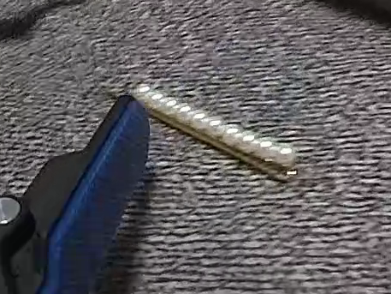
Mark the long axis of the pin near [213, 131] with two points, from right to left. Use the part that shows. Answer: [296, 168] and [131, 91]
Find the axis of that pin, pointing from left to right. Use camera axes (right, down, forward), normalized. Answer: x=0.76, y=0.38, z=-0.53
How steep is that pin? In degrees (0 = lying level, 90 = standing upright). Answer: 3°
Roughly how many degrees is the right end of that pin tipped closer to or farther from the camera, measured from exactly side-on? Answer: Closer by 32°
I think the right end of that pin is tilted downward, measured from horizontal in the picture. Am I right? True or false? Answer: True
